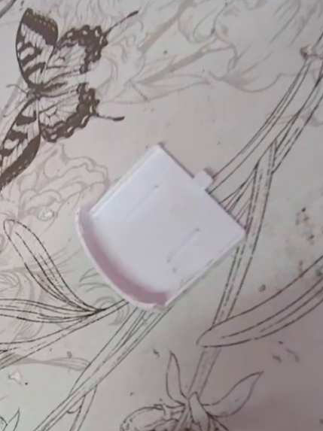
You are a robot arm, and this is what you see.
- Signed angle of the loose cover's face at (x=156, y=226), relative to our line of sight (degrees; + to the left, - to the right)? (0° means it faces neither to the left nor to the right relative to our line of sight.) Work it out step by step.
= Normal (right, down, forward): [-0.32, -0.41, -0.86]
Result: 21
